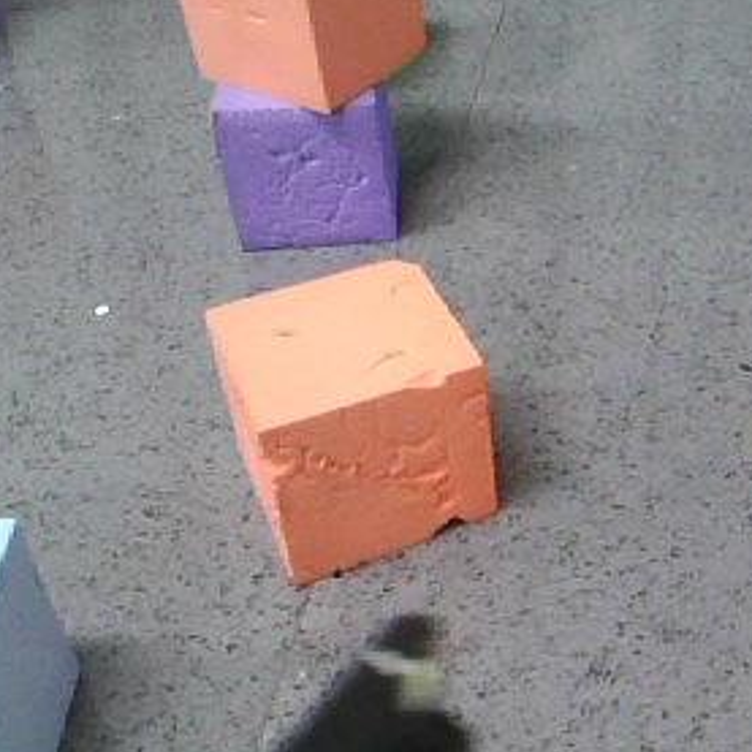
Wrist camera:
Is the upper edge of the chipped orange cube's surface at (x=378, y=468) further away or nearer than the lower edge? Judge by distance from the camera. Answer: nearer
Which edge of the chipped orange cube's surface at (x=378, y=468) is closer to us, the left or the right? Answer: left
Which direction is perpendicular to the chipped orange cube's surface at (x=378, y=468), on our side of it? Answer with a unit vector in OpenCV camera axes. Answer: x=0.33, y=0.56, z=-0.76
